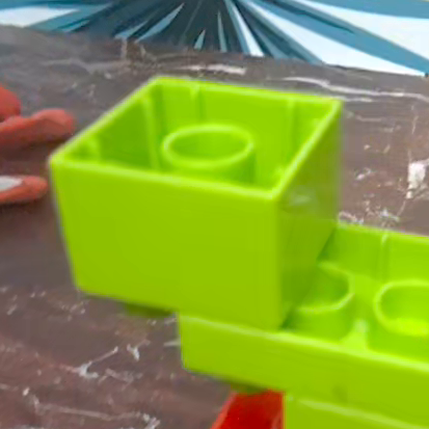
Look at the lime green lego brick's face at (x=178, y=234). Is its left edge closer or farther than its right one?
farther
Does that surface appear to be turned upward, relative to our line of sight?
no
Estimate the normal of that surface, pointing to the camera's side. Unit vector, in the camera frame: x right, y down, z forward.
(-0.35, 0.44, -0.83)
